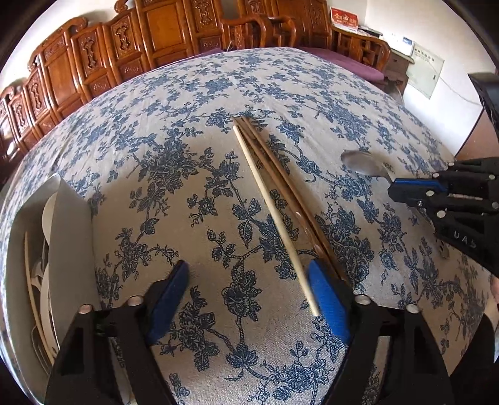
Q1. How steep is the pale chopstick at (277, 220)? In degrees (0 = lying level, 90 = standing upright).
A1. 0°

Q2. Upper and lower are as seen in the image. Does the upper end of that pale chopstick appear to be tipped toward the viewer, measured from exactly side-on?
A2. No

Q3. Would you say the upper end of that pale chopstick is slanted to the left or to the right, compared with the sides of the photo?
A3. To the left

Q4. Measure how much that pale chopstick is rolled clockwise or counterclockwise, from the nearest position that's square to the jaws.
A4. Counterclockwise by 25°

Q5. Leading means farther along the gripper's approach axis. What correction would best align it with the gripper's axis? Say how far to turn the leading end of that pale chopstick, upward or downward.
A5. Turn it downward by 43°

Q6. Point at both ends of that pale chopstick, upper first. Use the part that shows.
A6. (233, 125) and (317, 316)

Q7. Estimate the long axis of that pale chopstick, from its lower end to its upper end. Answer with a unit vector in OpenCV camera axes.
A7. (-0.30, -0.79, 0.53)

